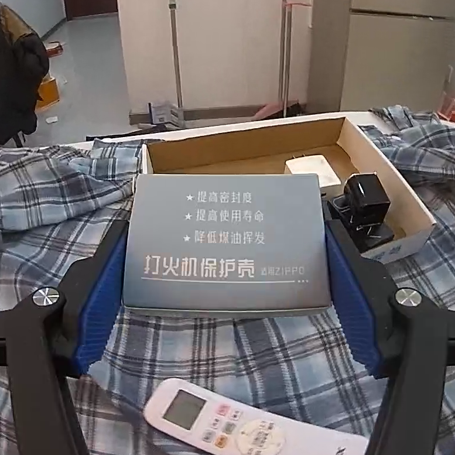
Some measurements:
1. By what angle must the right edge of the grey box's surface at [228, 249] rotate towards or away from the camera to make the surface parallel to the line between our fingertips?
0 degrees.
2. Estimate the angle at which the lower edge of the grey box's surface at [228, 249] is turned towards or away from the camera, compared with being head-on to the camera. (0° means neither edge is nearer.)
14 degrees towards the camera.
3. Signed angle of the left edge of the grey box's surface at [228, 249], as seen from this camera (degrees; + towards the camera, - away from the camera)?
1
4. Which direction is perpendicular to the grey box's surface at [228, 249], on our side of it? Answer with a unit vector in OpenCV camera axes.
[0.01, -0.31, -0.95]
